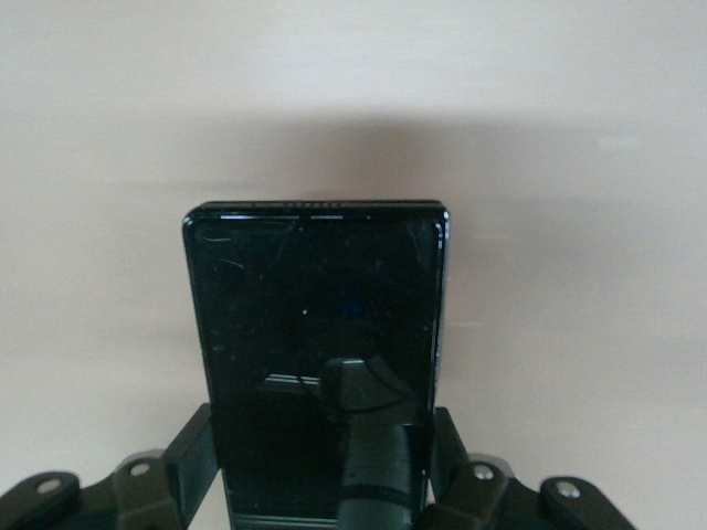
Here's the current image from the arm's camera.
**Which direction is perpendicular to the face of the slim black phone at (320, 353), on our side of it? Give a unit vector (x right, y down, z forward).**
[-0.05, 0.30, -0.95]

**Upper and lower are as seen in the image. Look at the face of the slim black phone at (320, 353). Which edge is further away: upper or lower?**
the lower edge

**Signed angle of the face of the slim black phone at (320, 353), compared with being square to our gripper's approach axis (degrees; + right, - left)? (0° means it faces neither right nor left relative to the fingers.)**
-3

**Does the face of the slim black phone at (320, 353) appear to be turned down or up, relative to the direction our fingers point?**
down

